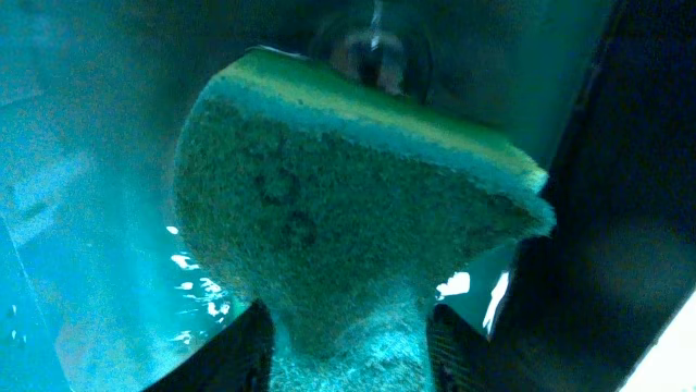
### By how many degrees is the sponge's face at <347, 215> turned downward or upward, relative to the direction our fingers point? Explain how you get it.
Normal (right, down, forward): (-0.03, 0.48, -0.88)
Fingers: (0.01, -0.44, 0.90)
Result: Down by 3°

